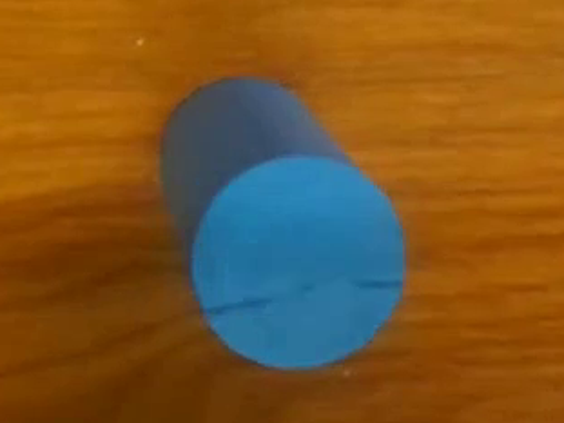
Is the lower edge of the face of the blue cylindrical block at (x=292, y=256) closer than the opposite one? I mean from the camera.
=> No.
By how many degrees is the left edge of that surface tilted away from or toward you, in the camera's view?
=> 1 deg toward.
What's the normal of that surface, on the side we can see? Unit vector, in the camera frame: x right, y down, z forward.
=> [0.01, 0.27, -0.96]
